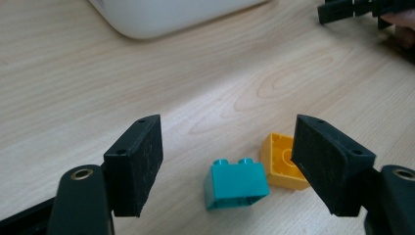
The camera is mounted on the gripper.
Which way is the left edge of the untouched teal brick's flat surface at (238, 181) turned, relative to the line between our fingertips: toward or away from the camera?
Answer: Toward
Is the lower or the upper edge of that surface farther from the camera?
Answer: Upper
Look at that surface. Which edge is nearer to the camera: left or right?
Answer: Left
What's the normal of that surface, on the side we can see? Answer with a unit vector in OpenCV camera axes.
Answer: [0.17, -0.52, -0.83]
